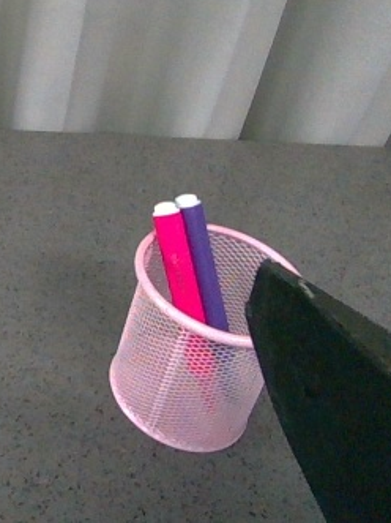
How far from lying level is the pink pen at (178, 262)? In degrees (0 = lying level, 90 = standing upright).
58 degrees
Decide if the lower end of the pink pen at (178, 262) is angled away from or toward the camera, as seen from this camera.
away
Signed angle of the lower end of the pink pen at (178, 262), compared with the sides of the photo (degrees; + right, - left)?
14
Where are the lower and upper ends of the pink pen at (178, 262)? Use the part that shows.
(193, 324) and (163, 202)
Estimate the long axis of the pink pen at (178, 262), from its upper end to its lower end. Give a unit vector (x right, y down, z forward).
x=0.19, y=0.93, z=0.33
